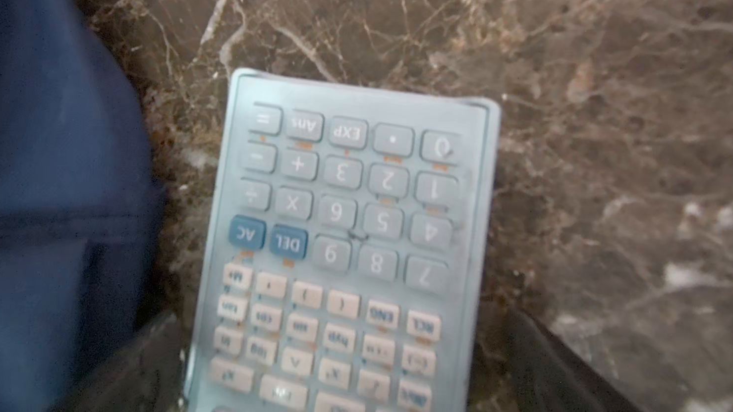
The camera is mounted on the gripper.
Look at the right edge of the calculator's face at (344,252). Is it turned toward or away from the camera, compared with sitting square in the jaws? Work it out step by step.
Normal (right, down, forward): [-0.08, 0.19, -0.98]
Line between the fingertips: [1.00, -0.02, 0.09]
Result: toward the camera
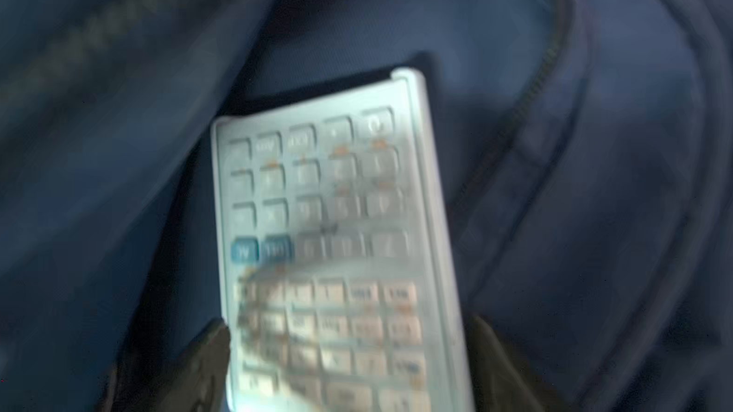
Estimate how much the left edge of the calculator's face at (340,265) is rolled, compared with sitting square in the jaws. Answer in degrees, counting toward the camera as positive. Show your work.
Normal (right, down, forward): [-0.27, 0.14, -0.95]
Line between the fingertips: [1.00, -0.01, 0.07]
Result: -20
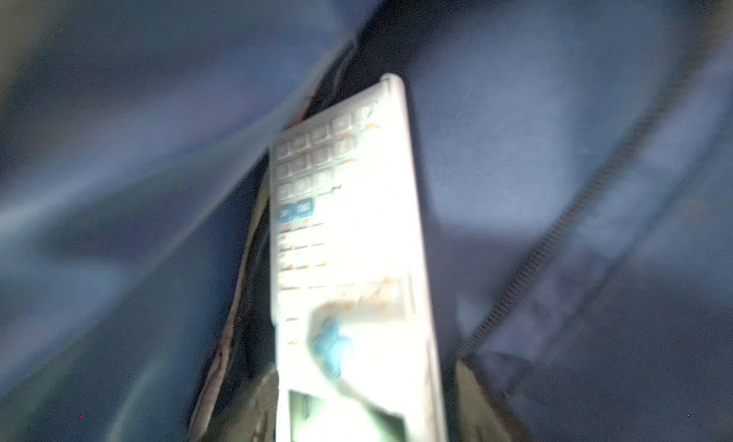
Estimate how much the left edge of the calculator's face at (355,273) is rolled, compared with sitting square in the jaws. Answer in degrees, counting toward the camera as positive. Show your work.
Normal (right, down, forward): [-0.44, -0.08, -0.89]
Line between the fingertips: [1.00, 0.00, 0.02]
Result: -28
